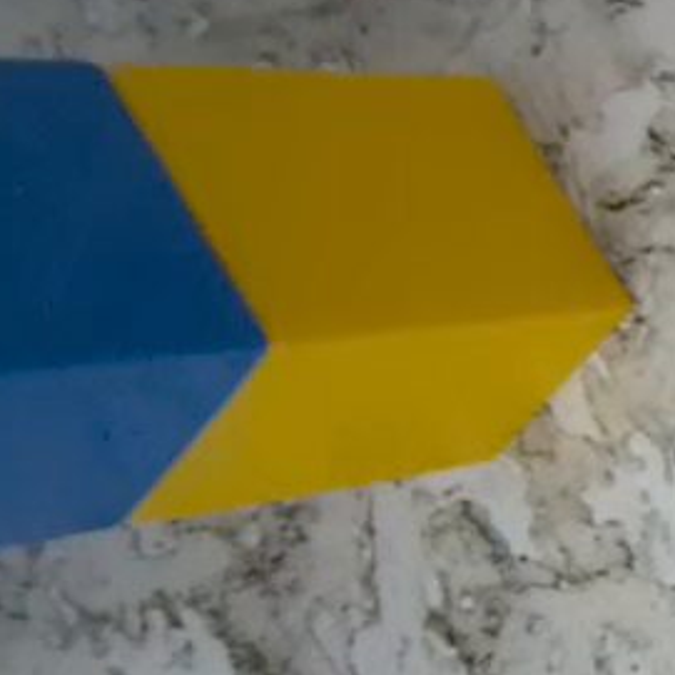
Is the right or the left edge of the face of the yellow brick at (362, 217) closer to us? left
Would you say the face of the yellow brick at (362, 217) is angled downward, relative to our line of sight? no
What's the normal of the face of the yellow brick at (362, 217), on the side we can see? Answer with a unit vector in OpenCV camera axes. [0.37, -0.51, -0.77]
